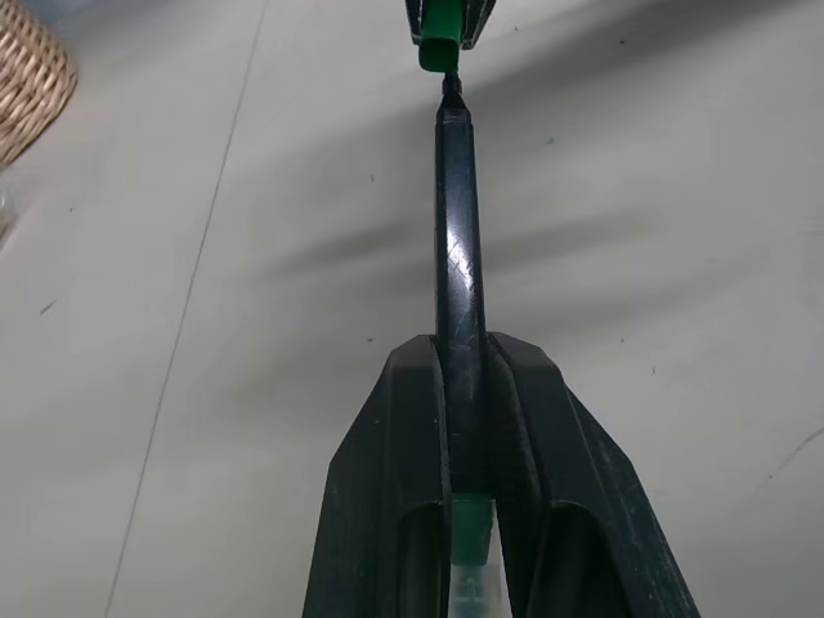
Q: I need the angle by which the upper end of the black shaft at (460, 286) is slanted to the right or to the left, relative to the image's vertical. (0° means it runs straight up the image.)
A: 3 degrees to the left
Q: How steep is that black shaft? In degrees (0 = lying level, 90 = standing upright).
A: 7 degrees
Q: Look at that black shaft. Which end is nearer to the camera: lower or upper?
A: the lower end
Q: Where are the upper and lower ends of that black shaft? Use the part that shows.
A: (450, 75) and (468, 492)
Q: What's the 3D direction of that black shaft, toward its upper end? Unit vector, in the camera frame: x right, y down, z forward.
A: (0.00, -0.91, 0.41)
